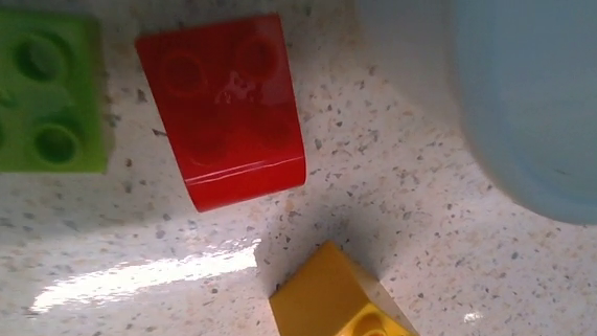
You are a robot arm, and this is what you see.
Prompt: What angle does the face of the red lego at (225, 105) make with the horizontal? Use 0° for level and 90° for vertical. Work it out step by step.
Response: Normal (right, down, forward): x=0.24, y=0.30, z=-0.92
Up: x=0.24, y=0.30, z=-0.92
Result: 0 degrees.

